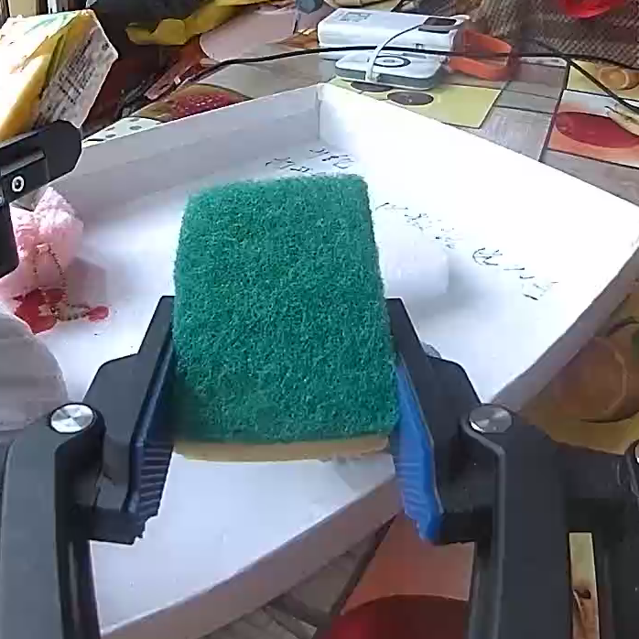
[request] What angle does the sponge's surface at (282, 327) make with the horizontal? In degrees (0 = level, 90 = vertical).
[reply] 24°
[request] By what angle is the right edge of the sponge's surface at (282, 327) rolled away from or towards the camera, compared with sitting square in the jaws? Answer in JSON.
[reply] {"direction": "towards", "degrees": 4}
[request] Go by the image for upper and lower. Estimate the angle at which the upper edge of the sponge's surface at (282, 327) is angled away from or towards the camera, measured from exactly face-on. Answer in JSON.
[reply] {"direction": "away", "degrees": 22}
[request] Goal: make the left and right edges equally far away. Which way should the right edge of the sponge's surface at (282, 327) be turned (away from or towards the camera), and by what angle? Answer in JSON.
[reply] {"turn": "away", "degrees": 4}
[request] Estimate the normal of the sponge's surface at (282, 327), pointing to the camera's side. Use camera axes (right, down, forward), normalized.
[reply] x=0.00, y=-0.38, z=-0.92
